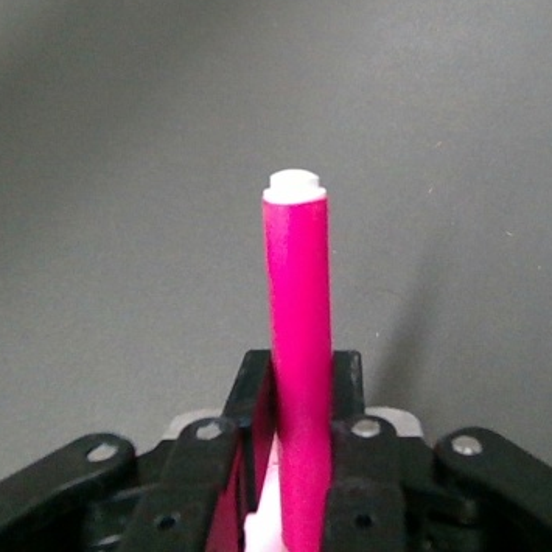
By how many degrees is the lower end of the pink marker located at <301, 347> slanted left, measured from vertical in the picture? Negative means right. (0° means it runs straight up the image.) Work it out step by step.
Ends: lower <310, 551>; upper <294, 170>
Result: -3

